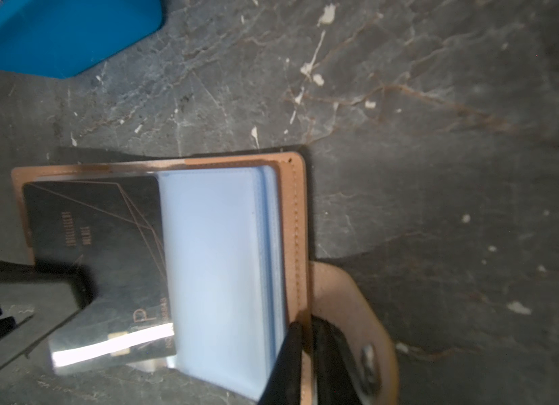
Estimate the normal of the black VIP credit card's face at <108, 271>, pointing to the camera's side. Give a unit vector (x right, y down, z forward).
x=-0.10, y=0.13, z=-0.99

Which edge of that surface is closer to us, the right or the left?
Right.

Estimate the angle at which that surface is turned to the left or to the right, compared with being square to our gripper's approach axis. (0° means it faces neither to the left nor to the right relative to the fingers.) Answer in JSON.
{"direction": "right", "degrees": 2}

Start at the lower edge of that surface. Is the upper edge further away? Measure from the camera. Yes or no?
No.

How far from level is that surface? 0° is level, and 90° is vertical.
20°.

